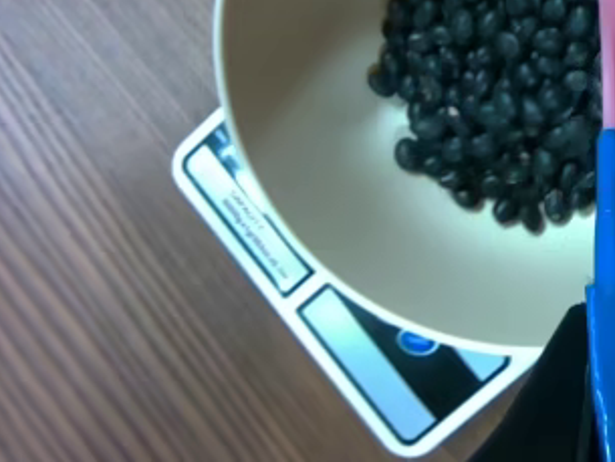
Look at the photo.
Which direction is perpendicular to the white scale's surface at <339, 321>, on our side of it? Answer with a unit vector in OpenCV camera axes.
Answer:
x=-0.53, y=0.18, z=-0.83
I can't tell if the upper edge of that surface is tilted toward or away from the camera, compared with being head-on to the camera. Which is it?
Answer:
Toward.
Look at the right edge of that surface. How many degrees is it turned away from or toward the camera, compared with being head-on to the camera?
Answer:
Toward by 30°.
